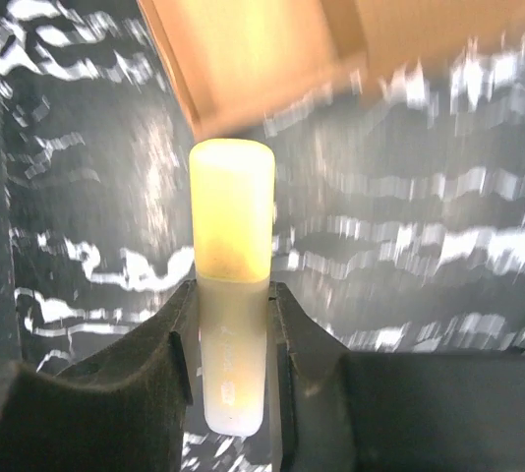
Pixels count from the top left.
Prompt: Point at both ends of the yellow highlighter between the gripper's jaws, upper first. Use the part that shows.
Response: [234, 140] and [235, 436]

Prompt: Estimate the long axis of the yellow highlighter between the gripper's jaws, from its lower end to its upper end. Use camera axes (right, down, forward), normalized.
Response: x=0.03, y=-0.88, z=-0.48

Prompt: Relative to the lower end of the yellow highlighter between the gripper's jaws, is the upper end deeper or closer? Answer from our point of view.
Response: closer

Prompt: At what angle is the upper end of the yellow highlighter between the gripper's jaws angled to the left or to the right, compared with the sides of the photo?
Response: 0°

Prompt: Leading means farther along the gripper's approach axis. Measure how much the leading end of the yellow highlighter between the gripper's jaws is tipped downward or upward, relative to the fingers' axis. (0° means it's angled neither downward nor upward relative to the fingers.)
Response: up by 69°

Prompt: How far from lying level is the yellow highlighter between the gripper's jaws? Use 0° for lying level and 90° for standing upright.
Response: 19°

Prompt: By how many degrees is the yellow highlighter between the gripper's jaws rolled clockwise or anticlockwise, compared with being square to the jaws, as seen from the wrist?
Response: clockwise by 1°

